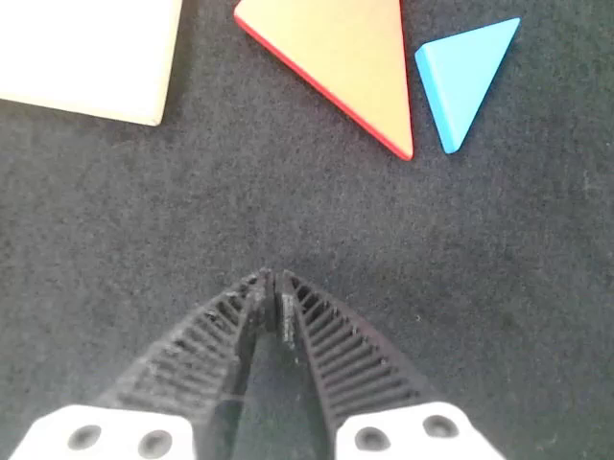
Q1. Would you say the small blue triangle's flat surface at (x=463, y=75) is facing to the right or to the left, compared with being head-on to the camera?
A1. Right

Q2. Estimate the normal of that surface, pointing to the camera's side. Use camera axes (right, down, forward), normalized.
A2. x=0.17, y=0.01, z=-0.98

